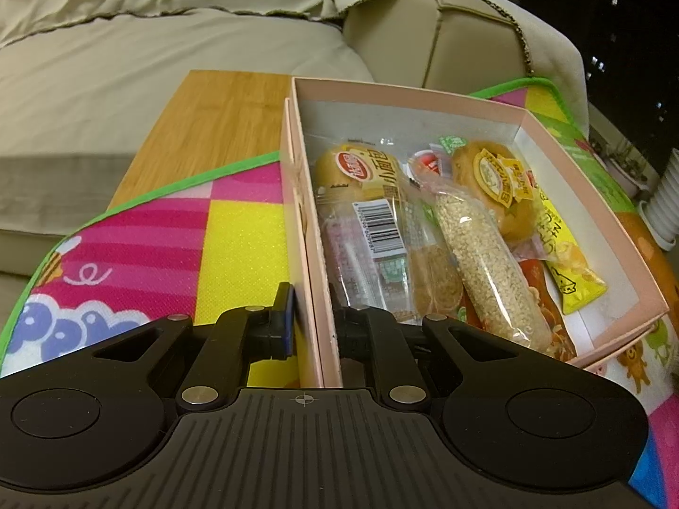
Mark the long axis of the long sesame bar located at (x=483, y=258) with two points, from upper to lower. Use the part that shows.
(x=418, y=154) and (x=539, y=366)

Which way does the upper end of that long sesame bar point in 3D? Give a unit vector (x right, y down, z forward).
[-0.28, -0.80, 0.54]

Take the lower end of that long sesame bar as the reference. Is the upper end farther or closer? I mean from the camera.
Farther

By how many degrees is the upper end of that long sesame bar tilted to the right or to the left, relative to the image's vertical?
Left by 30 degrees

